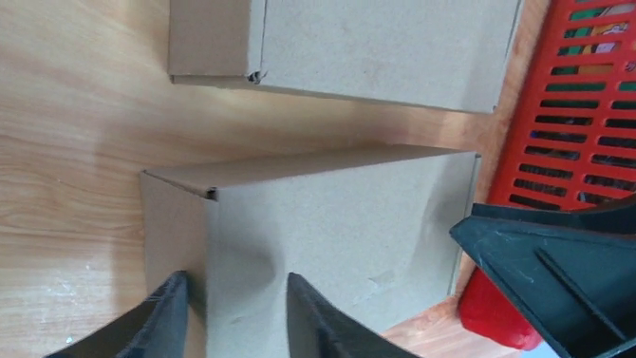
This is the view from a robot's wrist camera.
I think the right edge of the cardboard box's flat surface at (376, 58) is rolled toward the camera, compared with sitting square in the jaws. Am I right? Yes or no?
no
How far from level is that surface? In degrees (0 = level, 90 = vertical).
1 degree
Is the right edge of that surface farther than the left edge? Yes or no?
yes
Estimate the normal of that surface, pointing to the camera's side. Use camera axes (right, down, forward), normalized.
[0.74, 0.17, -0.65]
